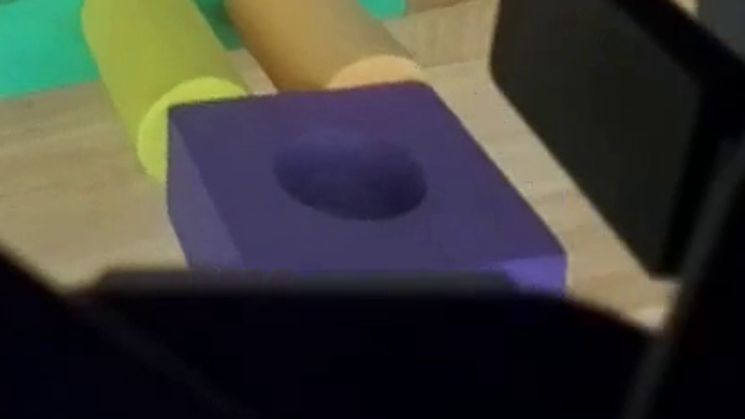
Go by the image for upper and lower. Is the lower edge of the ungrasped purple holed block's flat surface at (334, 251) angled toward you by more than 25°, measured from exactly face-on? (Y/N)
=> Y
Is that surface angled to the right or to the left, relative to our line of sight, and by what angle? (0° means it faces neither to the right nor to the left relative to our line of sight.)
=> 8° to the right
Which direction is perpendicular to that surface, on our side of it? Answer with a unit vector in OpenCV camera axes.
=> [0.10, -0.78, -0.62]
